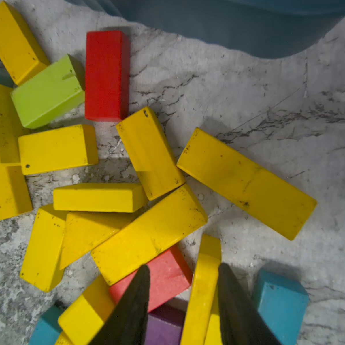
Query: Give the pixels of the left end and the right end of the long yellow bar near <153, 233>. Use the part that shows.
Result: <100, 272> and <197, 199>
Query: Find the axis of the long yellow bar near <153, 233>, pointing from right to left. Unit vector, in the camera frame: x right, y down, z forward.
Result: x=-0.80, y=0.58, z=0.16
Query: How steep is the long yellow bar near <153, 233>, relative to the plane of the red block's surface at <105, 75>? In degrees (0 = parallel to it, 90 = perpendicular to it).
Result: 6 deg
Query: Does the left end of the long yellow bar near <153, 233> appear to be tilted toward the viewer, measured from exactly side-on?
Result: no
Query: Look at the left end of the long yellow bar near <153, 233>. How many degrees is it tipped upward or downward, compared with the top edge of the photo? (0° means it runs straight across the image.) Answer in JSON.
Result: {"direction": "down", "degrees": 37}
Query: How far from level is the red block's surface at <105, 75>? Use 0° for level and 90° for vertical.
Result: 2 deg
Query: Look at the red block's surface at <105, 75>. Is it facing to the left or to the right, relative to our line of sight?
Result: left
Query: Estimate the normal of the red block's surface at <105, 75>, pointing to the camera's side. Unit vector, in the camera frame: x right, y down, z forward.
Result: x=-0.26, y=0.07, z=-0.96
